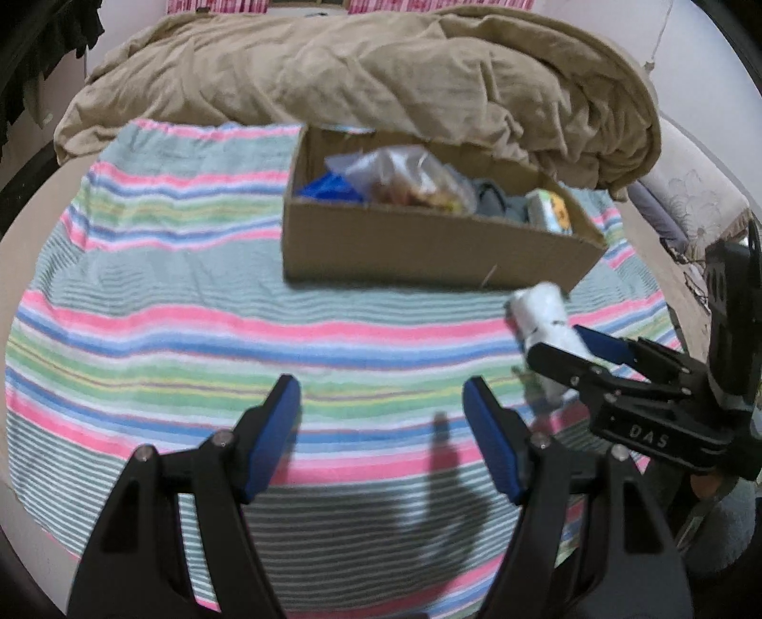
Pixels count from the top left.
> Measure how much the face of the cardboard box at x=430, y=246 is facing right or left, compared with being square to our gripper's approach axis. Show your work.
Normal (right, down, forward): [0.11, 0.84, -0.54]
Fingers: [-0.02, -0.27, 0.96]
Result: 8° right
